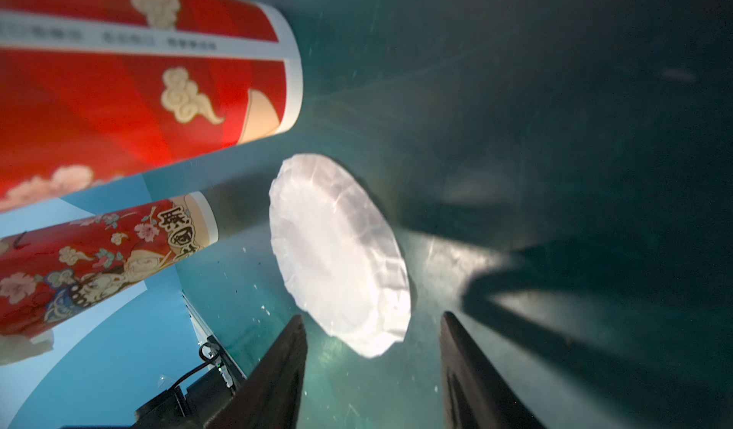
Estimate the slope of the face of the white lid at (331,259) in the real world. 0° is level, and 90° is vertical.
1°.
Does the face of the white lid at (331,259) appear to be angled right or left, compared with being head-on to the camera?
Left.
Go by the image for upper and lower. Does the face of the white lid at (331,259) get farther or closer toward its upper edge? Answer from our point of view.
Closer.
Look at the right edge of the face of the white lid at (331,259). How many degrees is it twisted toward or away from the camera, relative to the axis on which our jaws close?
Toward the camera by 40°.
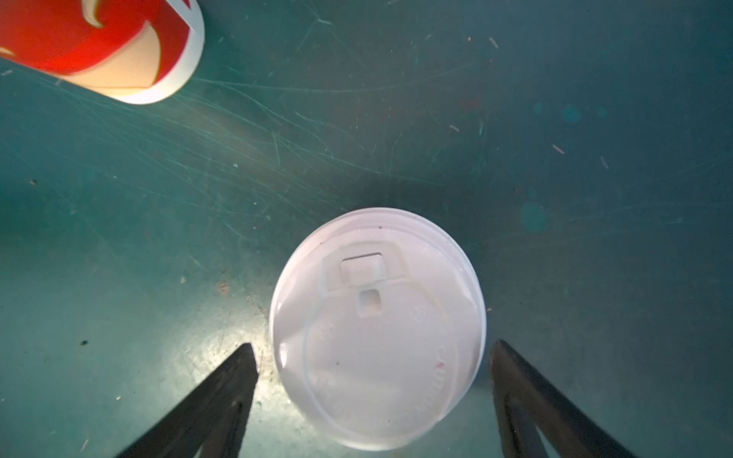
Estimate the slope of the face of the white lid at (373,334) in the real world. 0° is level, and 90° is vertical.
7°.
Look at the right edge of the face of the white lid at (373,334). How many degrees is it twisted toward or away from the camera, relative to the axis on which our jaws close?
0°.
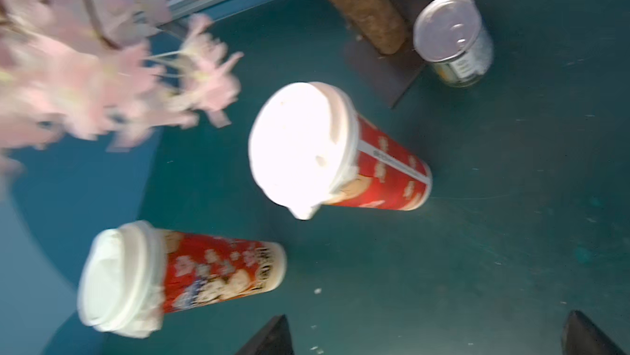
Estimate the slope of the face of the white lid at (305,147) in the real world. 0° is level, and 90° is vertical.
6°.
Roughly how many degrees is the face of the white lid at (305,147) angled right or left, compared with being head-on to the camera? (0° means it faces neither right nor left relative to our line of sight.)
Left by 44°.
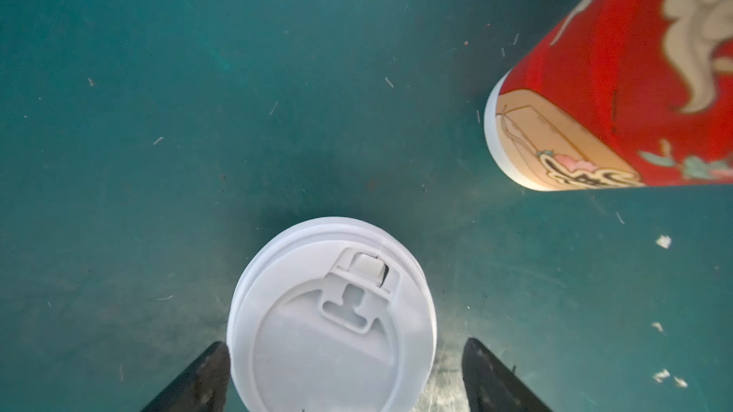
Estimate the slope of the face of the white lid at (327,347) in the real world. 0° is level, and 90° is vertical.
4°.
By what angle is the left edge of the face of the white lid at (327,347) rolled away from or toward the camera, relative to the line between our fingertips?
Toward the camera by 4°.
